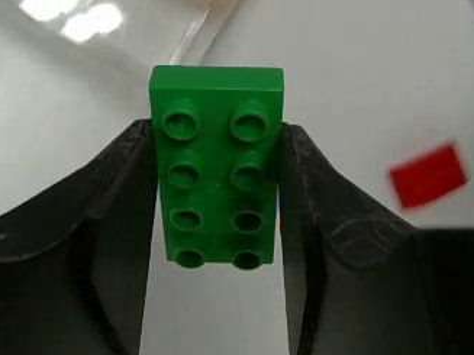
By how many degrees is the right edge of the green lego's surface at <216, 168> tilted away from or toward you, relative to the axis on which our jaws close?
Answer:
toward me by 1°
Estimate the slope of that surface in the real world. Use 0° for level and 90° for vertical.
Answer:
48°
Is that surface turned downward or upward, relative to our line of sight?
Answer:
downward
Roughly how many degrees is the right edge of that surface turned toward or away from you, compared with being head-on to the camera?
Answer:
toward me by 4°
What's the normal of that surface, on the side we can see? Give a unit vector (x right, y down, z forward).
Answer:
x=-0.03, y=0.64, z=-0.77
